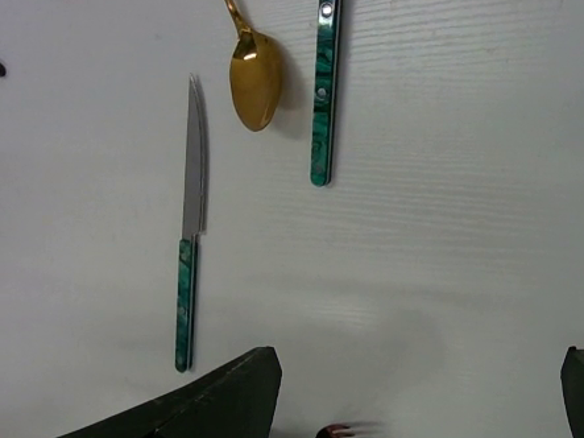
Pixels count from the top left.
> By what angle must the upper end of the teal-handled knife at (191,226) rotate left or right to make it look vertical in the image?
Turn it left by 4°
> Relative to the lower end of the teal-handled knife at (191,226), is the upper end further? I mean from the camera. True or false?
False
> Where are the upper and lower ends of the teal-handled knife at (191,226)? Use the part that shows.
(202,76) and (182,371)
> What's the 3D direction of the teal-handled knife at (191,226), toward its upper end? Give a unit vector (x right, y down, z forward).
[0.13, -0.96, -0.23]
